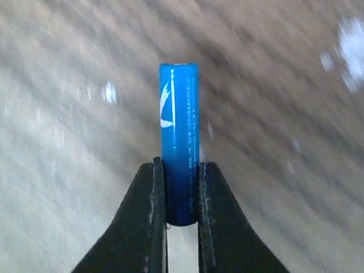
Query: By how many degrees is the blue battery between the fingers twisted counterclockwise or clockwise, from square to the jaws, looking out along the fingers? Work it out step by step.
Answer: Ends: upper (180,63); lower (181,225)
Axis, lower to upper (right, down, forward): [-0.01, -0.96, -0.27]
Fingers: [0.04, -0.61, 0.79]
Result: 0 deg.
